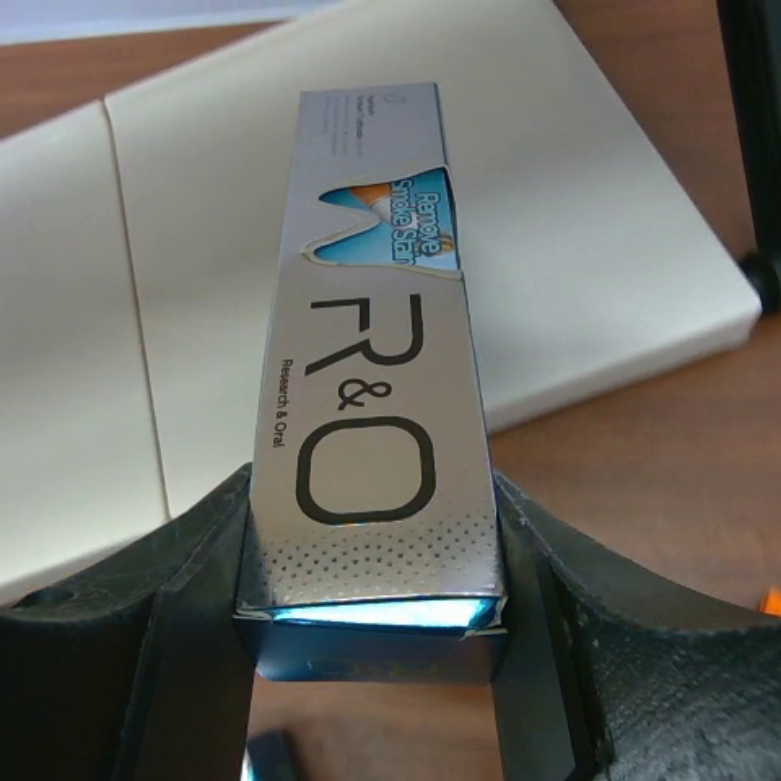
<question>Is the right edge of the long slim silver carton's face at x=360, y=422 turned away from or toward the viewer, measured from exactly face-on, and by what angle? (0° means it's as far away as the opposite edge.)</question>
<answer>6 degrees toward the viewer</answer>
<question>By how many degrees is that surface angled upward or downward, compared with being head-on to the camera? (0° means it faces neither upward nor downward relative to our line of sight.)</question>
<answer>37 degrees upward</answer>
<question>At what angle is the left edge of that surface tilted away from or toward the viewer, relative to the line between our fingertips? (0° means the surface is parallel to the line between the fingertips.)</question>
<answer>4 degrees away from the viewer</answer>
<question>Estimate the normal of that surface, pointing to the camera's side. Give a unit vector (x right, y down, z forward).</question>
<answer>x=-0.05, y=-0.64, z=-0.77</answer>
